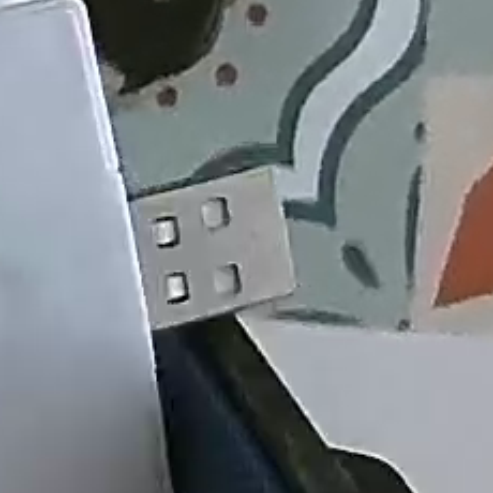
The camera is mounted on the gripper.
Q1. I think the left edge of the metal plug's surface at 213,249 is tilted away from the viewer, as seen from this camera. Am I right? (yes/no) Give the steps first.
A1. Normal (right, down, forward): x=0.48, y=0.00, z=-0.88
Result: No.

